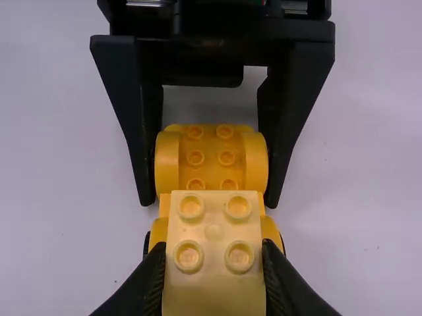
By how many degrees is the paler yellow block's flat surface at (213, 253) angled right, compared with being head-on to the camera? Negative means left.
1
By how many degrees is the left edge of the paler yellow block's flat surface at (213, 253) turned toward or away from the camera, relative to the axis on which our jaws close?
2 deg toward the camera
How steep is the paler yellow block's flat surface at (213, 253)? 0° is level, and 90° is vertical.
5 deg
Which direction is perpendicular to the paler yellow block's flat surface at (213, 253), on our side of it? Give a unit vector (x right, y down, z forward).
[0.01, -0.41, -0.91]
